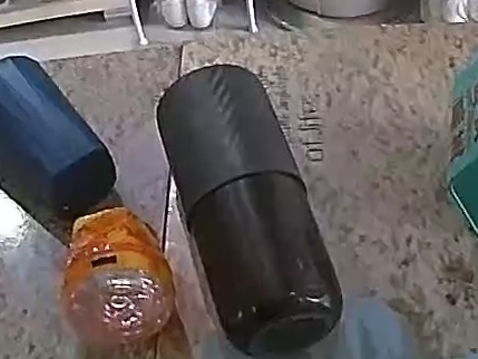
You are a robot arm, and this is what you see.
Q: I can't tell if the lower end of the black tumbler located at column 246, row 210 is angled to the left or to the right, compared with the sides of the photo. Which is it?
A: To the right.
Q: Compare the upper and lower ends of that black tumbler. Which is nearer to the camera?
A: The lower end.
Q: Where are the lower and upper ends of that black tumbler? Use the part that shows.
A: column 296, row 351 and column 195, row 69
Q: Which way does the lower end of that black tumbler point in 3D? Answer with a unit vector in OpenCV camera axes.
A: [0.29, 0.80, -0.53]
